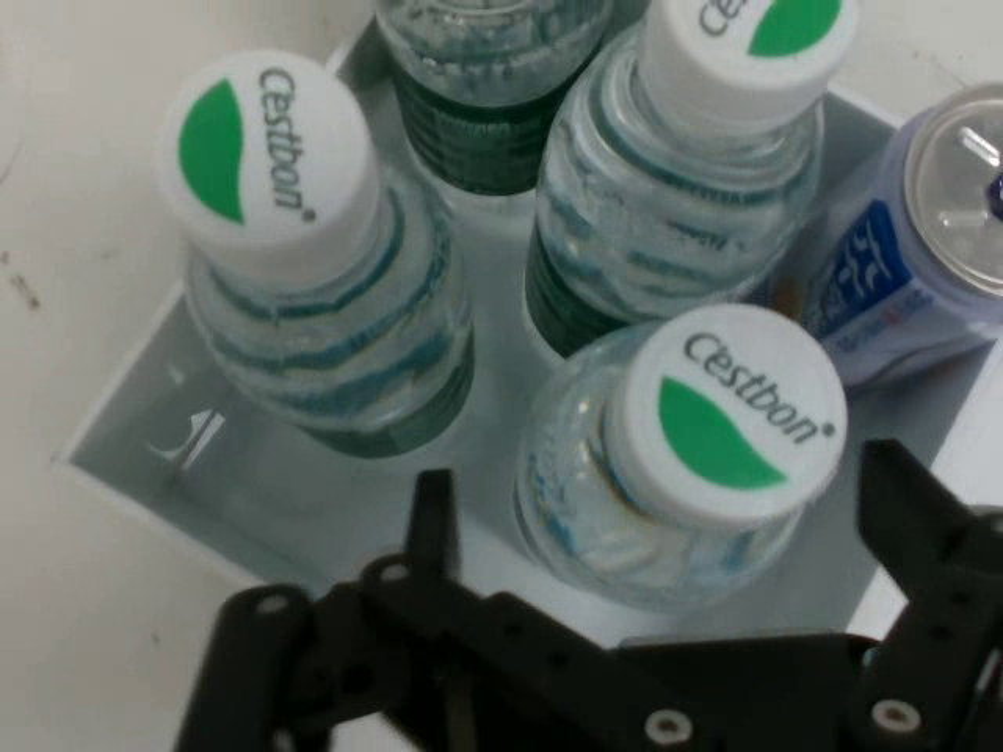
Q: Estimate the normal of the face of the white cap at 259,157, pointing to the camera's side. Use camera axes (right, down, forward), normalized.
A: x=0.03, y=-0.16, z=-0.99
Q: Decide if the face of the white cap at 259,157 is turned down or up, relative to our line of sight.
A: up
